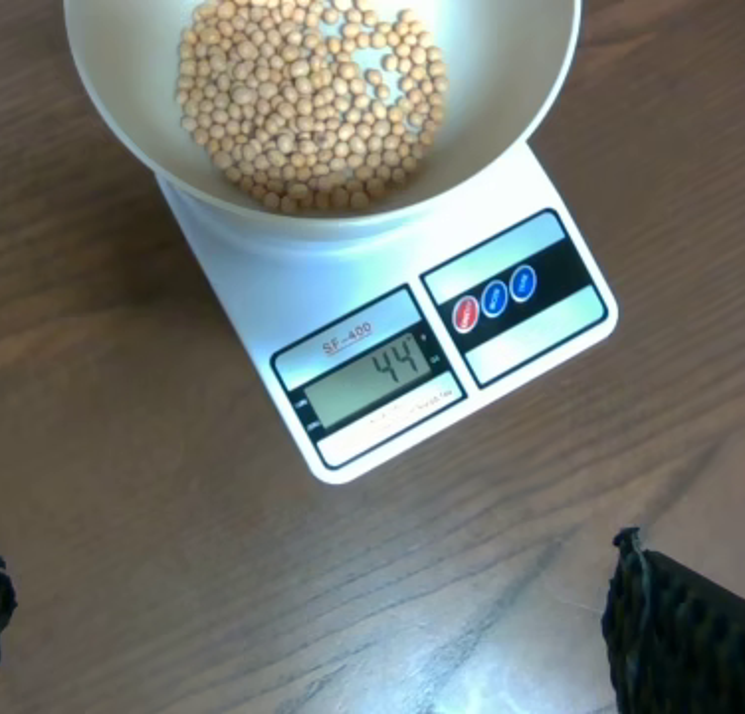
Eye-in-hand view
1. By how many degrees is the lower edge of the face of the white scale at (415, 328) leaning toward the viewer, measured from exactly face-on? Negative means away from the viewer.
7
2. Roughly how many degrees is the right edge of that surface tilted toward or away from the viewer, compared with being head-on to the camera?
Away from the viewer by 12 deg
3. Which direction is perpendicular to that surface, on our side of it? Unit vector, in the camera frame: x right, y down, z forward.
(0.14, -0.08, -0.99)
